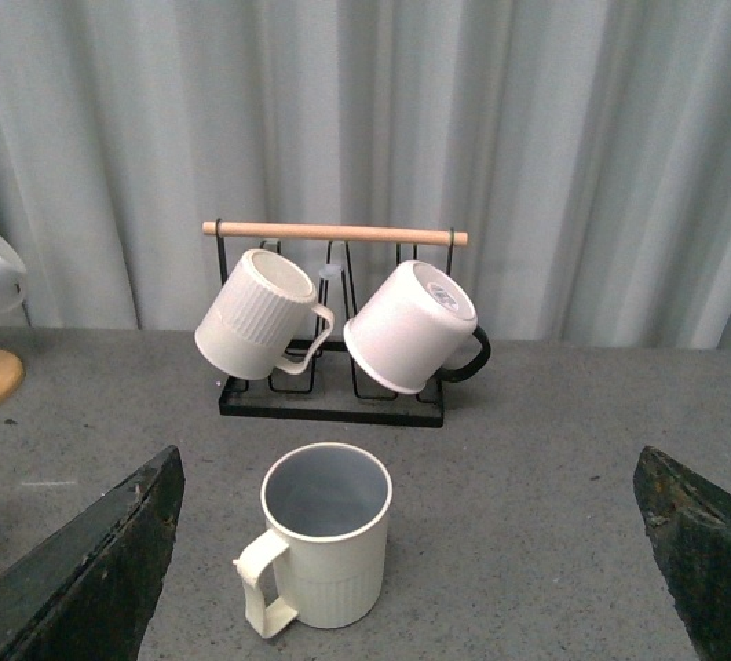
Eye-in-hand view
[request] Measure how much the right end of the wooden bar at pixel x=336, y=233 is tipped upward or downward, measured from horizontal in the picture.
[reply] 2° down.
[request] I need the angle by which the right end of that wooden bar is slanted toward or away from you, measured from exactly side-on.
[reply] 5° toward.
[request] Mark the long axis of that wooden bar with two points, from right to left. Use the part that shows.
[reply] x=467, y=238 and x=203, y=227
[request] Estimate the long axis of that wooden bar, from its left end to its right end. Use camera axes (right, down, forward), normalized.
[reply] [1.00, 0.05, -0.02]
